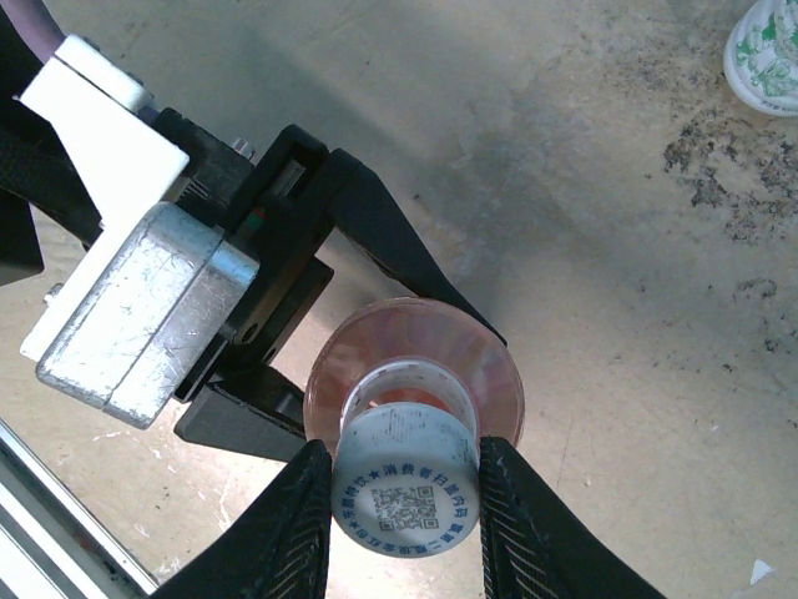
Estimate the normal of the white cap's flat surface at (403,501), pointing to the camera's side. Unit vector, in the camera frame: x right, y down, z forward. [-0.02, 0.38, -0.92]
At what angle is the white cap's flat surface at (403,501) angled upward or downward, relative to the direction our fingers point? 6 degrees up.
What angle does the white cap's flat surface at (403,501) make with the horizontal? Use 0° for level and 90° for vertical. 27 degrees.
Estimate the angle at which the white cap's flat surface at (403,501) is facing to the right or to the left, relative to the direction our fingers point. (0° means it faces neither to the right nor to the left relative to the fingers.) 0 degrees.
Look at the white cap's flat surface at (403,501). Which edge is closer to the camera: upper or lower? Upper.
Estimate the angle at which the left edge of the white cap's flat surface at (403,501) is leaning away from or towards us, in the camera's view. 1 degree away.
